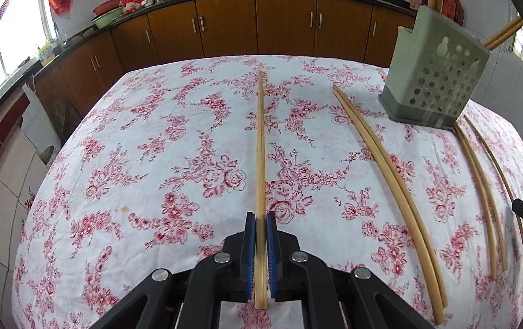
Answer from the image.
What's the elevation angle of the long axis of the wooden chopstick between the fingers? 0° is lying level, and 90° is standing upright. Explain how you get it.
Ends: upper [260, 69]; lower [261, 309]
Axis, lower to upper (right, down, forward): x=0.00, y=-0.79, z=0.62
Up: x=-0.02, y=-0.62, z=-0.78
Result: 0 degrees
